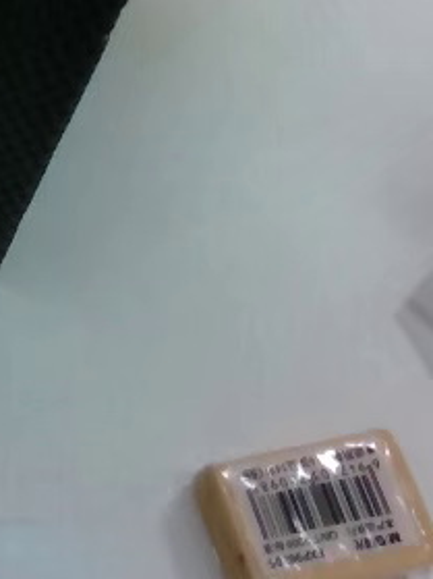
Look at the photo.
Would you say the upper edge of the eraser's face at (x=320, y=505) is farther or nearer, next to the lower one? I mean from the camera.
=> farther
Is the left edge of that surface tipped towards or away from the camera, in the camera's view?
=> towards the camera
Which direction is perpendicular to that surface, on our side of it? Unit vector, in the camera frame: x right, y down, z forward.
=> [0.32, -0.38, -0.87]
